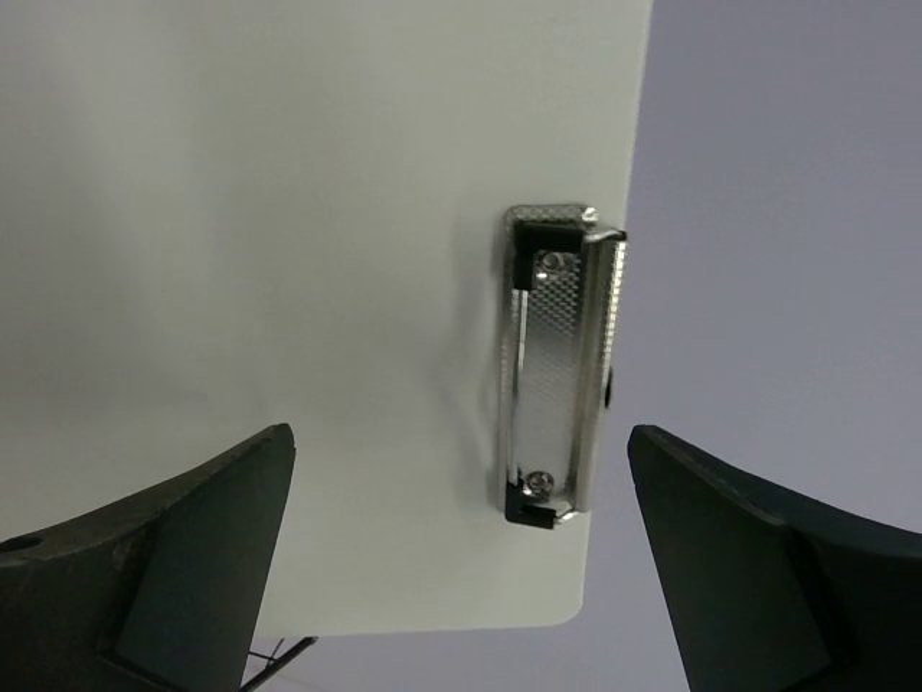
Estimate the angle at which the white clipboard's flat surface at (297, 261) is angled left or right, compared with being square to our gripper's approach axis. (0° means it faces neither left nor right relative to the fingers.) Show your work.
Normal (right, down, forward): x=0.06, y=0.51, z=-0.86
Fingers: x=0.00, y=-0.74, z=0.67
Result: 4° right
